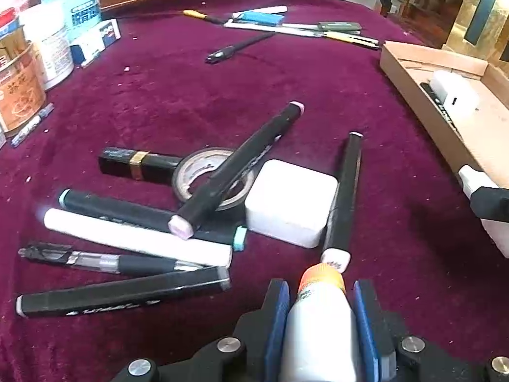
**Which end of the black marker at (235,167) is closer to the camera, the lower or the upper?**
lower

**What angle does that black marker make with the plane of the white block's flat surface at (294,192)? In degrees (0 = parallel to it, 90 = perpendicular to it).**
2 deg

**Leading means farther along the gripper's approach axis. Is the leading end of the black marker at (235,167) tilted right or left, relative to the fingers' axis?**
right

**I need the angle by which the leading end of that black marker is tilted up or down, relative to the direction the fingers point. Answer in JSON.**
{"direction": "up", "degrees": 31}

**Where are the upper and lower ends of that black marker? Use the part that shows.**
(302,104) and (173,234)

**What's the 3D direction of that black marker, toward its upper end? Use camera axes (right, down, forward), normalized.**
(0.53, -0.62, 0.57)

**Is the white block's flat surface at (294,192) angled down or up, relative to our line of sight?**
up

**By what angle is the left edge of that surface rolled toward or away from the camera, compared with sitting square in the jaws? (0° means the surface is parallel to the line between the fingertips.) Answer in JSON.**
{"direction": "toward", "degrees": 9}

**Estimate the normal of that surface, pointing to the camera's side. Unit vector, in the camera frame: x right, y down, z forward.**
(0.01, -0.65, -0.76)

